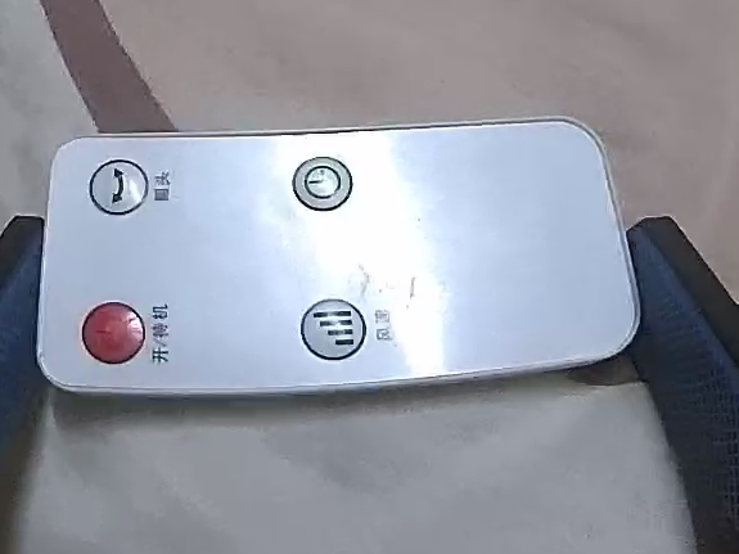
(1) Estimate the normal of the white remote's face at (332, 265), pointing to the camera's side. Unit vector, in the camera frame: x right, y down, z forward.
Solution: (0.05, -0.26, -0.96)
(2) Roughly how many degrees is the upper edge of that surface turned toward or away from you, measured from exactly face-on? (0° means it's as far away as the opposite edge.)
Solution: 16 degrees away from me
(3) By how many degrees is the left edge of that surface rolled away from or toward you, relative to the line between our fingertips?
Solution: 1 degree toward me
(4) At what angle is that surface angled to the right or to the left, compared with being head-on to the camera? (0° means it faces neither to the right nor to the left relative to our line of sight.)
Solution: 1 degree to the right
